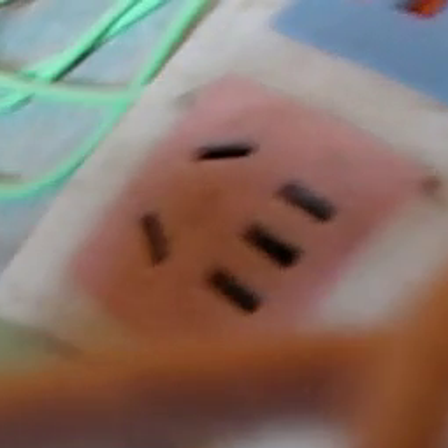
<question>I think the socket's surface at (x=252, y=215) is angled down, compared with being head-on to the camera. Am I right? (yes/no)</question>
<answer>no</answer>
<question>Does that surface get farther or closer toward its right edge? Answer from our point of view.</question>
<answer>closer</answer>
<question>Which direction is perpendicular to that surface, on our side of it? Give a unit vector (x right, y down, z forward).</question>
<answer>[-0.37, -0.48, -0.80]</answer>
